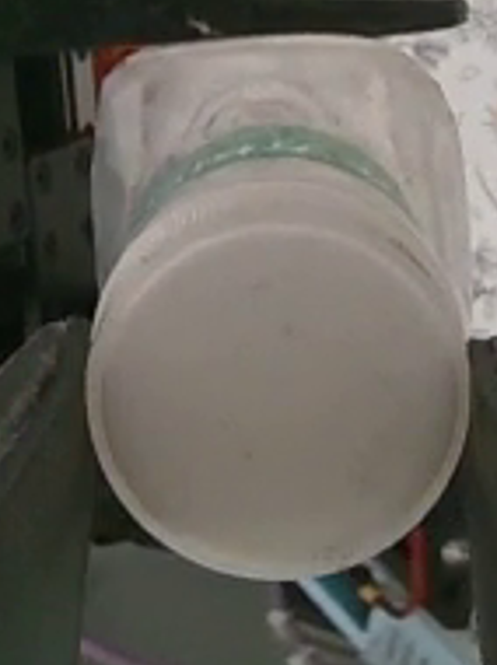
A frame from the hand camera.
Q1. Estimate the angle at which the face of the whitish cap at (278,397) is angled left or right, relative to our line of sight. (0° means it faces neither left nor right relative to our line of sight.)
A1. 2 deg left

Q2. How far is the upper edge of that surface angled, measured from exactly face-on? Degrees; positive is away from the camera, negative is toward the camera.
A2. -21

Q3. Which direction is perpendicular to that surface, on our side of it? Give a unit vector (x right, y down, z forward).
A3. [-0.05, 0.31, -0.95]

